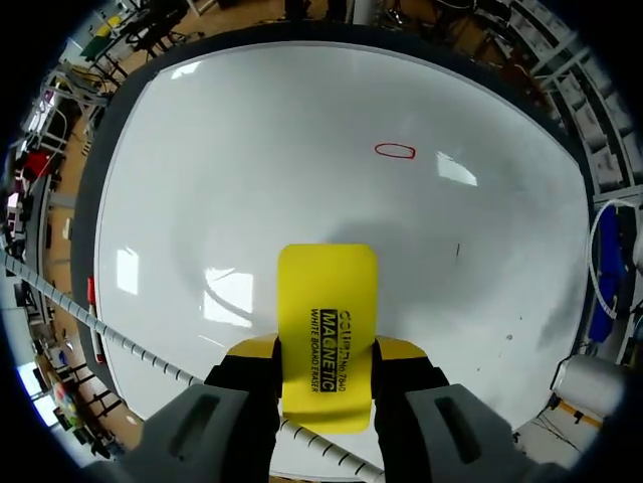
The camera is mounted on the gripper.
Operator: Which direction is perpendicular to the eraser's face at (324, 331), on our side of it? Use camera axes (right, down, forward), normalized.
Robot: (0.00, -0.23, -0.97)
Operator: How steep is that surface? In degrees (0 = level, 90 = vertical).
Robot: 10°
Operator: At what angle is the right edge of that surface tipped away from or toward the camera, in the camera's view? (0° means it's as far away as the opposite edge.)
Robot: 1° away from the camera
